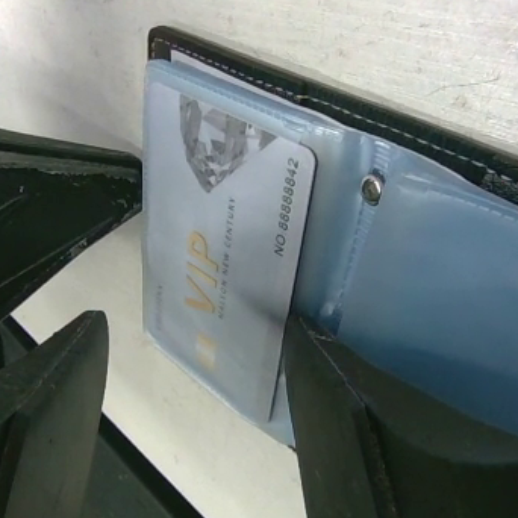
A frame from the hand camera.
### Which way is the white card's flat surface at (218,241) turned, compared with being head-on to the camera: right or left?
Left.

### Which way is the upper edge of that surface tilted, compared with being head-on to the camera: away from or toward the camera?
Toward.

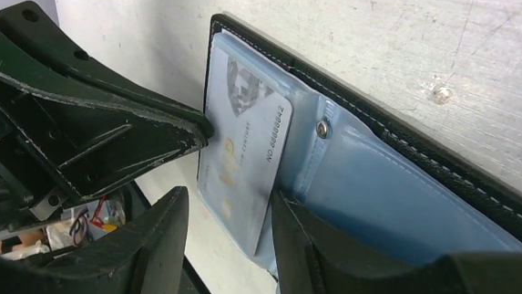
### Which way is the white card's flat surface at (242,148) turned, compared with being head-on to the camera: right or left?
Left.

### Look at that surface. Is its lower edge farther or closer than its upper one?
Farther.

